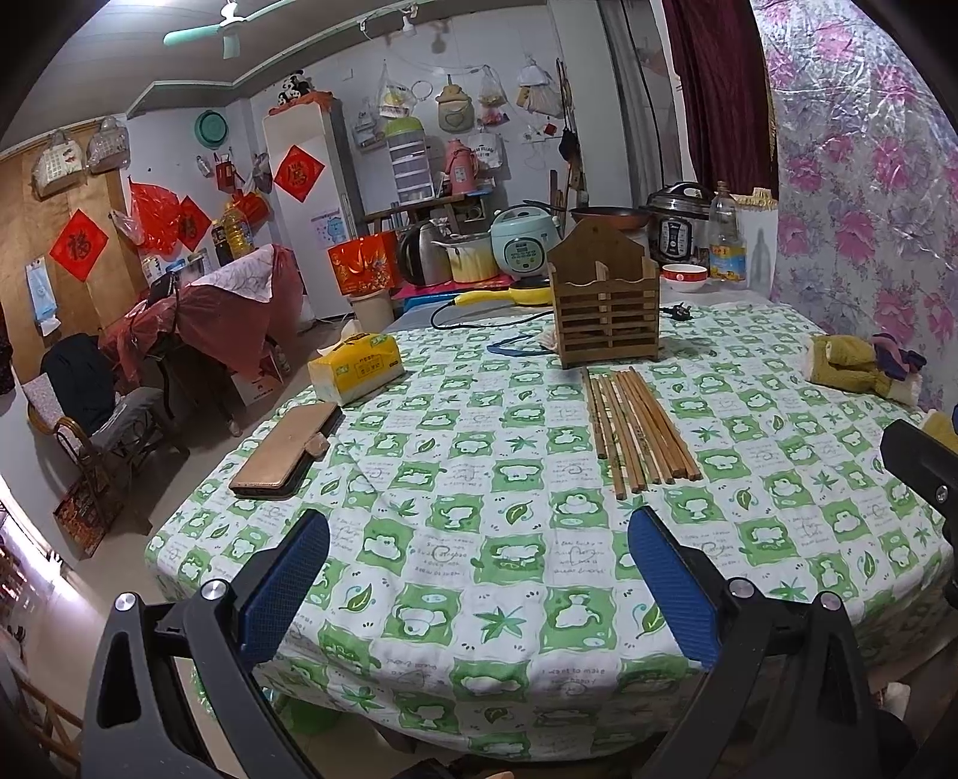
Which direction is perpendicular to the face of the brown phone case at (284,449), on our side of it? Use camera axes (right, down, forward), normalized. [-0.15, -0.87, -0.46]
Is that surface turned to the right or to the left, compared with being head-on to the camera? to the left
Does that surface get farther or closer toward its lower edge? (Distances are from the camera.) closer
